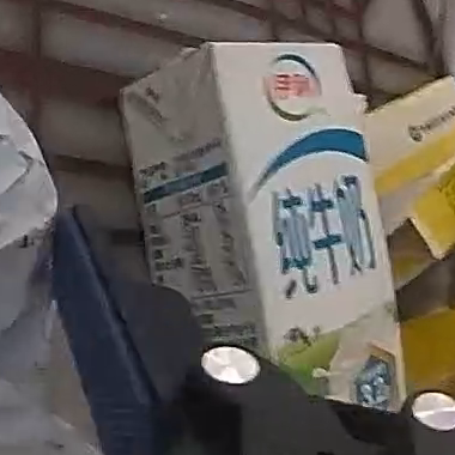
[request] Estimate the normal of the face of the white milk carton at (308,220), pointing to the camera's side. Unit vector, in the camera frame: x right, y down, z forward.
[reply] x=0.68, y=-0.17, z=-0.71
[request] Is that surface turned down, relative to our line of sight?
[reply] No
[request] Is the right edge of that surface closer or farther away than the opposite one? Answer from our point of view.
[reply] Farther away
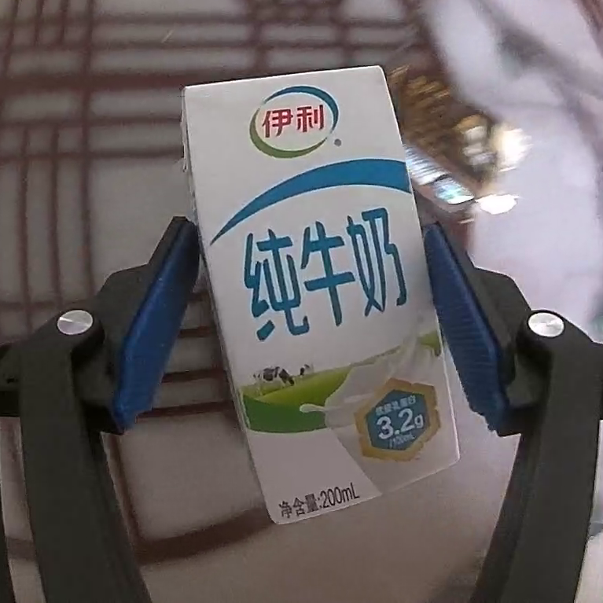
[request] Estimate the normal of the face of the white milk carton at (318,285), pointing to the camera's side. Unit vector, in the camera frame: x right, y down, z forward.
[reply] x=0.19, y=0.10, z=-0.98
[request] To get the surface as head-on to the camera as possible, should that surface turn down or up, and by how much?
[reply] Turn it 4 deg up
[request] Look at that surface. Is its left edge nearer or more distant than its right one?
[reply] Nearer
